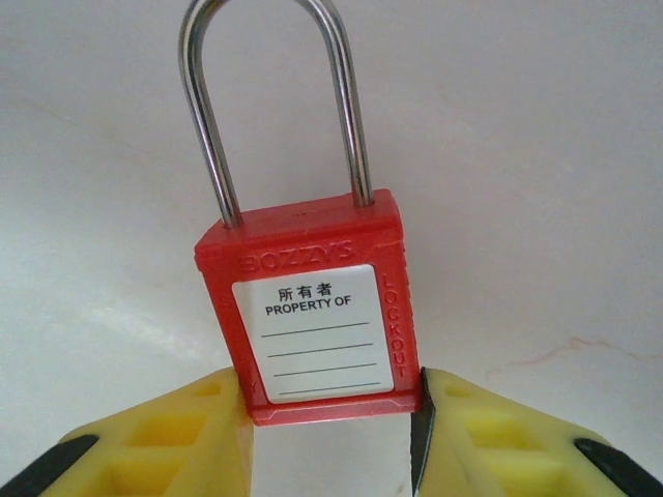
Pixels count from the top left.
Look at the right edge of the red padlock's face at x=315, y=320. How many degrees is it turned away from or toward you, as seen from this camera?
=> Toward me by 4°
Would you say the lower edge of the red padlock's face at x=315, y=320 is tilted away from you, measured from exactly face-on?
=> Yes
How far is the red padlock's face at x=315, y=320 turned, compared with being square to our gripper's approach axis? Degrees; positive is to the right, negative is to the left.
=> -1
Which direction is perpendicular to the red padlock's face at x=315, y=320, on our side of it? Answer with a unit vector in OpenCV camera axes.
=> x=-0.03, y=0.37, z=-0.93
